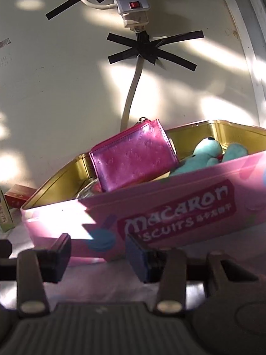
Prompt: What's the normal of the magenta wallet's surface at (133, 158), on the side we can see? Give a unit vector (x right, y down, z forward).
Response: [-0.26, -0.14, -0.96]

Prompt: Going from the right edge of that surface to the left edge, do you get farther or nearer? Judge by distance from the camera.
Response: farther

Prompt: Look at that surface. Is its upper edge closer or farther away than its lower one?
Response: farther away

